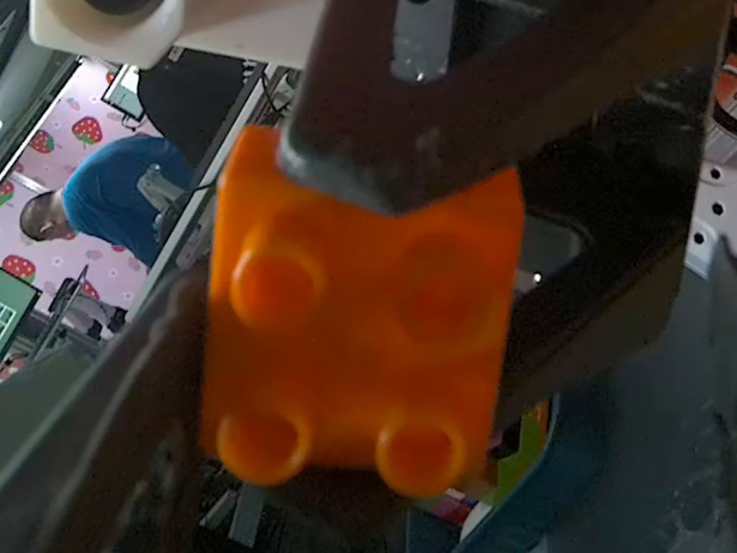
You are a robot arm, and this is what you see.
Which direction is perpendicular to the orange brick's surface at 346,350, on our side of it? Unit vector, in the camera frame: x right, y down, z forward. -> (-0.11, 0.41, -0.90)
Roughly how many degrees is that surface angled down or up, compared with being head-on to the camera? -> 28° down
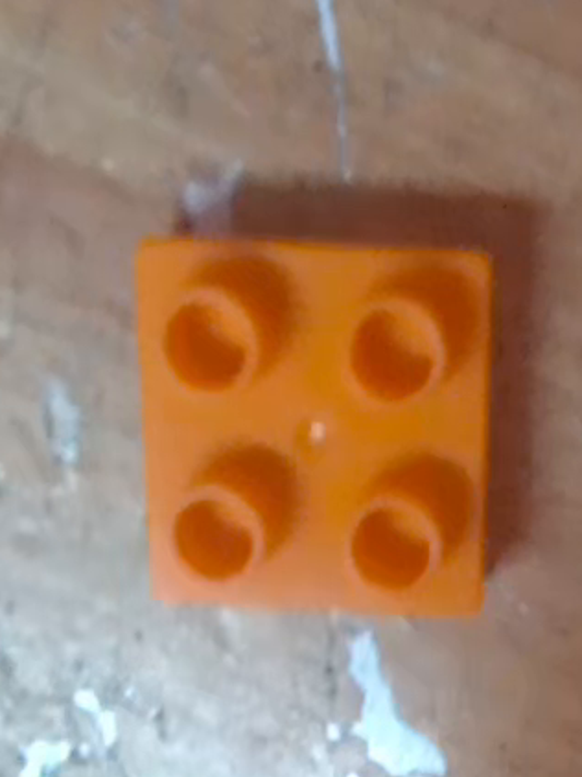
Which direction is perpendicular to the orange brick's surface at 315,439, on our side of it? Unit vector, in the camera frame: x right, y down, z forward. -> (-0.19, 0.11, -0.97)
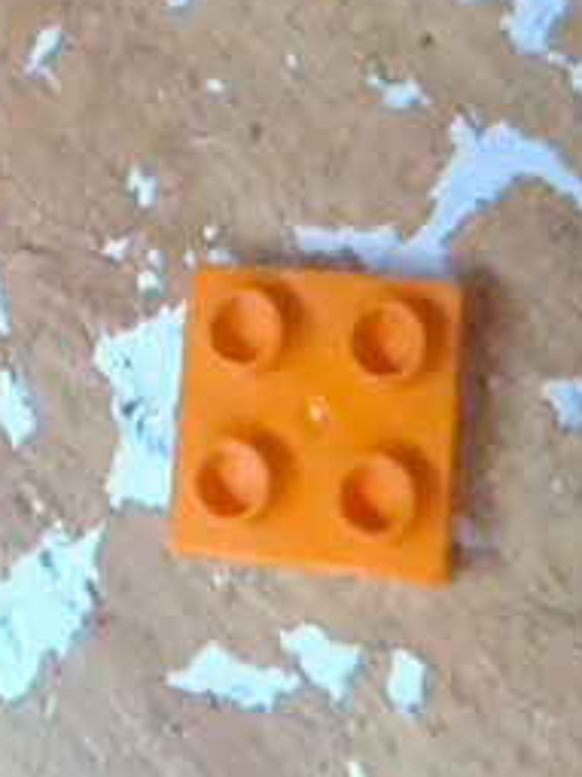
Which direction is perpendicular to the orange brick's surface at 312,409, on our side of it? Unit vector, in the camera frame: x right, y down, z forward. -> (-0.14, -0.06, -0.99)
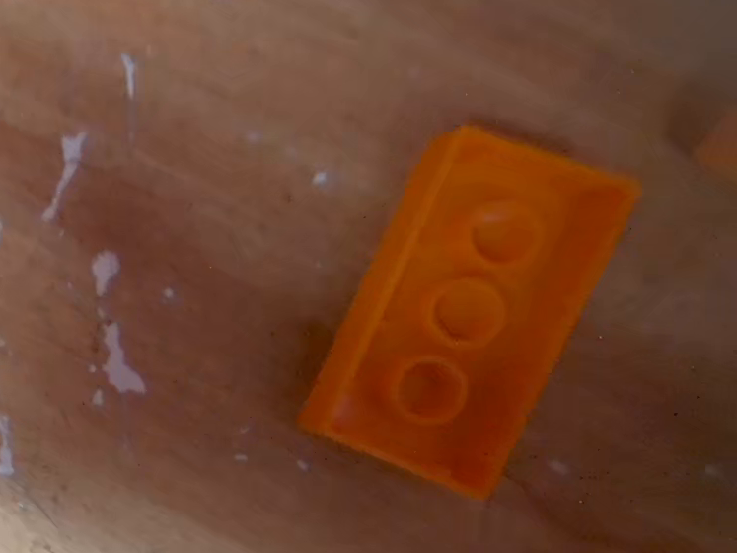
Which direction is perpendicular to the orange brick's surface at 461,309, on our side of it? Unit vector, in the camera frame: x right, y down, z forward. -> (0.52, -0.03, -0.86)
